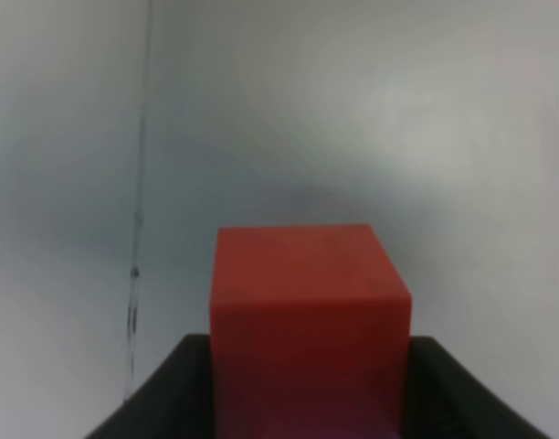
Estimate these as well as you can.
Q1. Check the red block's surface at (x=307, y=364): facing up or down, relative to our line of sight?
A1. Down.

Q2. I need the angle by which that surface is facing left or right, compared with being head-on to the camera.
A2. Right by 8°.

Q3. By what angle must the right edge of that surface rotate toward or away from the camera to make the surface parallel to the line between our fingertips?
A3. Turn it toward the camera by 6°.

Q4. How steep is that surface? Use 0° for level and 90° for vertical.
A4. 7°.

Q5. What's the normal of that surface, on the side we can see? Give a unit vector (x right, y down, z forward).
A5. (0.07, 0.27, -0.96)

